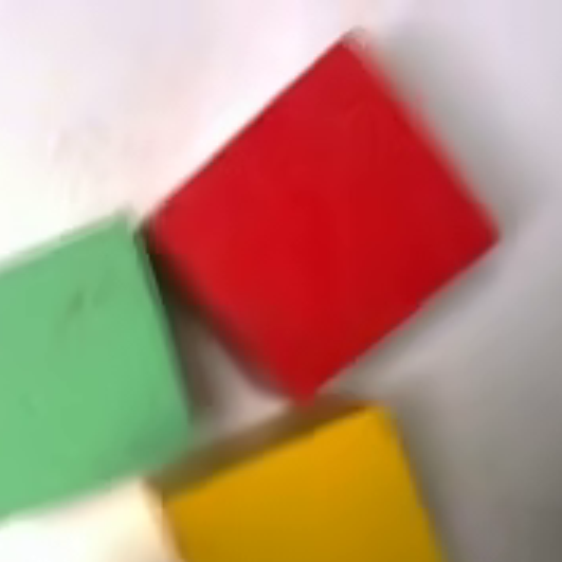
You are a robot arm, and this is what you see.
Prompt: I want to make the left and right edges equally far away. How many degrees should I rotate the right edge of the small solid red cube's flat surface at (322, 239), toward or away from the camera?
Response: Turn it toward the camera by 13°

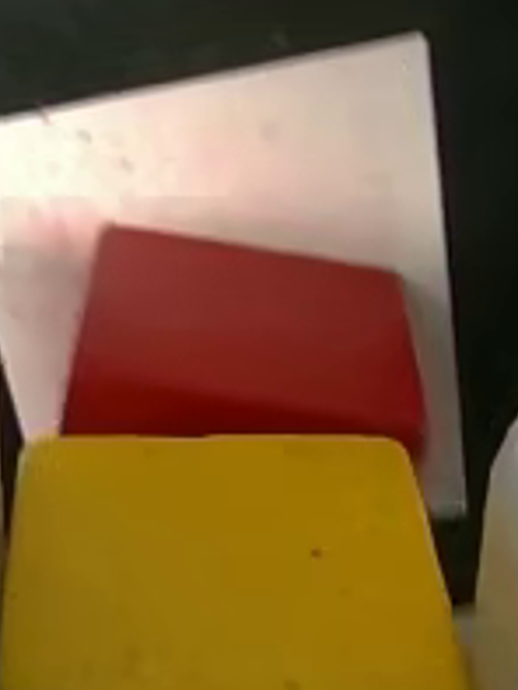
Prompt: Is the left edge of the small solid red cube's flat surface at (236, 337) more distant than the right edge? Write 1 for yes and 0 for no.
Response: 0

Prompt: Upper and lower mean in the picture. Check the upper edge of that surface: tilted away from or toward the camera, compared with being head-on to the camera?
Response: Away from the camera

